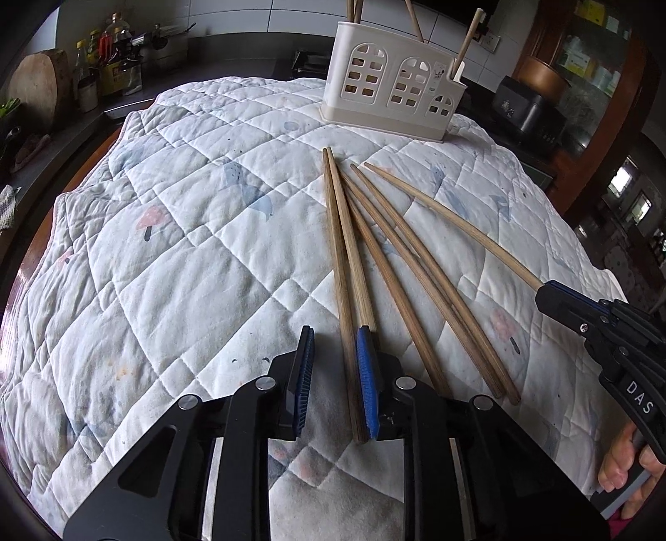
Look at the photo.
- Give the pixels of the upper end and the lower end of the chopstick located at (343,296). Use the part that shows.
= (325,149) and (359,443)
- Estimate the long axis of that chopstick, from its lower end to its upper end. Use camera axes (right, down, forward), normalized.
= (-0.08, -0.82, 0.57)
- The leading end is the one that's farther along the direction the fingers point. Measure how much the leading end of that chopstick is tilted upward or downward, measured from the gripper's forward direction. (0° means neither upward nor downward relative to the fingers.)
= up by 40 degrees
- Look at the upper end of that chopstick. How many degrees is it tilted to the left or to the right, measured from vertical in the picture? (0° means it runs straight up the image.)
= left by 7 degrees
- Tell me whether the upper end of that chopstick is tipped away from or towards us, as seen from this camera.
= away
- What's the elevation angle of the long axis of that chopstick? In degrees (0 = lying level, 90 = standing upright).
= 0 degrees
